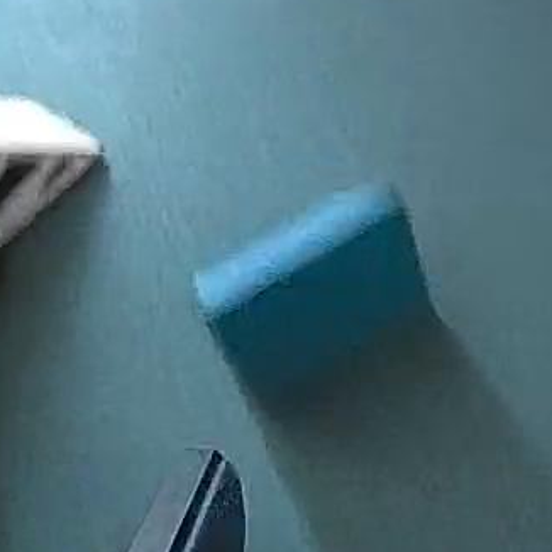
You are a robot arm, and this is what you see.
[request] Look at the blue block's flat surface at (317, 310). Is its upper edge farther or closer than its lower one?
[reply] closer
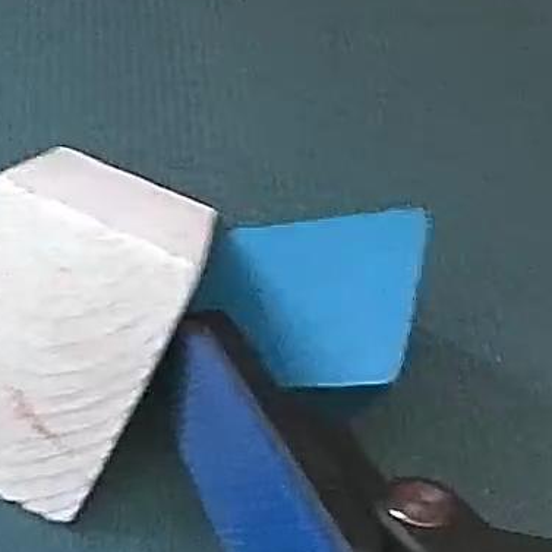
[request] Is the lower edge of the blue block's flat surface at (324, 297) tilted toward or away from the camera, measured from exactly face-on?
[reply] toward the camera
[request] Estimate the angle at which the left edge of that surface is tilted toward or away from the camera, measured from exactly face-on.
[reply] toward the camera by 3°
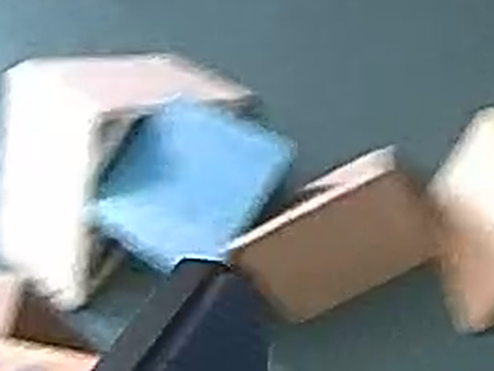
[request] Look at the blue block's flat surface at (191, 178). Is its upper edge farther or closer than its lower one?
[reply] farther
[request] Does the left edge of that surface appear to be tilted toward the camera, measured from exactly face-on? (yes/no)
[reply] no
